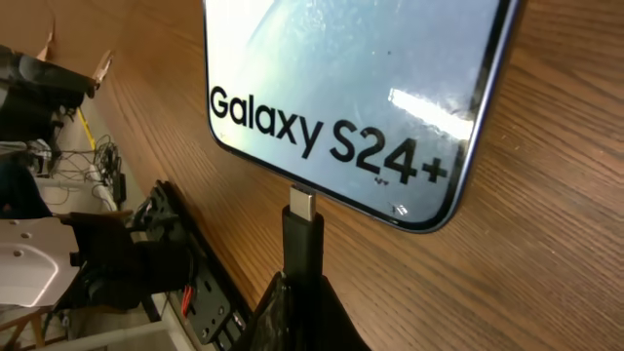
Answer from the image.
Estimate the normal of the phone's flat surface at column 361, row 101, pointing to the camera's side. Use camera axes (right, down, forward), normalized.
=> x=-0.61, y=0.22, z=-0.76
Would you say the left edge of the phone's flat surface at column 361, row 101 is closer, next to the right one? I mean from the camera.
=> nope
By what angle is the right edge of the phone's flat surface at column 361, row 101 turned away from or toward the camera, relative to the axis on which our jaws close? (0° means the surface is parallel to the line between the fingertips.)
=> toward the camera by 38°
